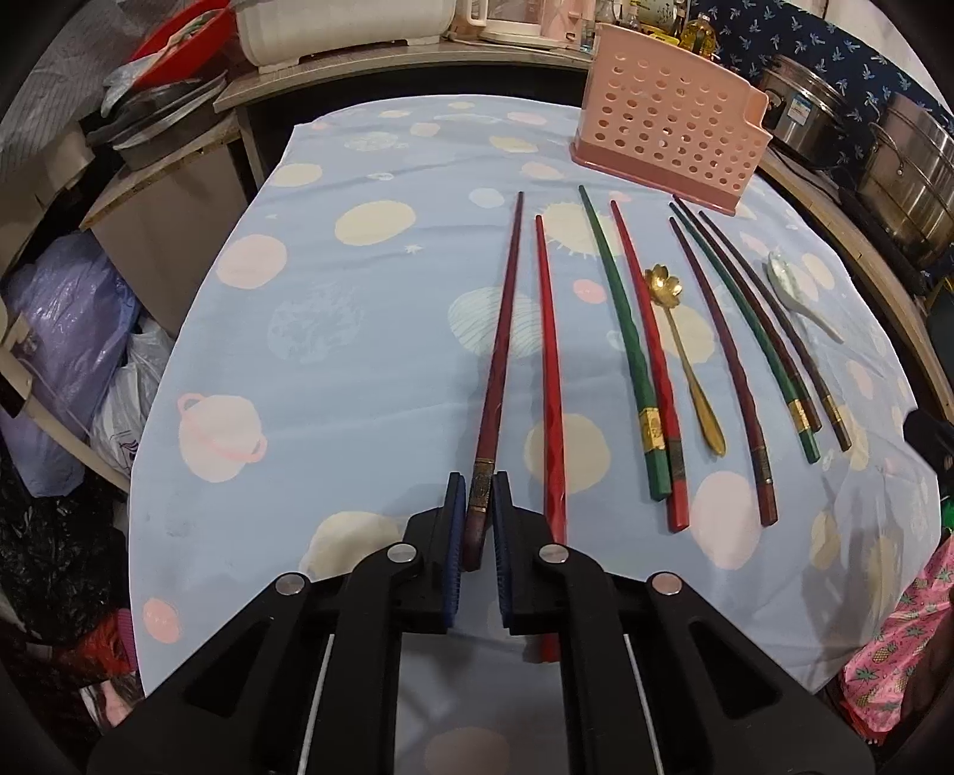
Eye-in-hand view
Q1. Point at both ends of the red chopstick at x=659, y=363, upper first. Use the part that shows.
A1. x=611, y=201 and x=682, y=531

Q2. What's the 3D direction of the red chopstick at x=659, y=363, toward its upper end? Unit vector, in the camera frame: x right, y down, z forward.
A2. (0.10, -0.84, 0.53)

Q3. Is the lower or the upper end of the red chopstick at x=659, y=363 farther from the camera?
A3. the upper end

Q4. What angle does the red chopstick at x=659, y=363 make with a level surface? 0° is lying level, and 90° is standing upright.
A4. 1°

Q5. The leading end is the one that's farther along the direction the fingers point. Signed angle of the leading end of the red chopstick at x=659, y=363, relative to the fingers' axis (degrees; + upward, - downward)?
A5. 43

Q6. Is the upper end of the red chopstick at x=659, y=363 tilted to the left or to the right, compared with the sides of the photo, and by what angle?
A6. to the left by 12°

